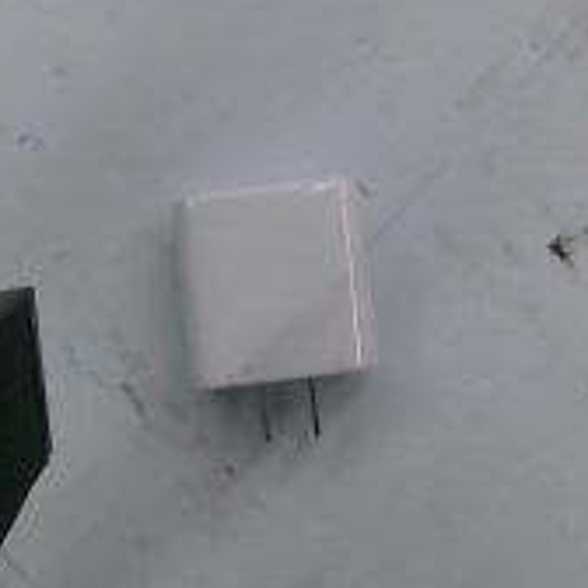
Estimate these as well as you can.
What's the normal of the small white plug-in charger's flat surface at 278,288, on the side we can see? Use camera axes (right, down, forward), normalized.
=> x=0.02, y=-0.11, z=-0.99
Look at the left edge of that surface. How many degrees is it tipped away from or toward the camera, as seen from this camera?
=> 0 degrees
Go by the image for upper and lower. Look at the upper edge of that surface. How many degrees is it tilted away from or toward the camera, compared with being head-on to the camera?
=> away by 7 degrees
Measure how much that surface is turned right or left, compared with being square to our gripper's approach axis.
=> 0 degrees
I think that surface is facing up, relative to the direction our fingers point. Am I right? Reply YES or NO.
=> YES
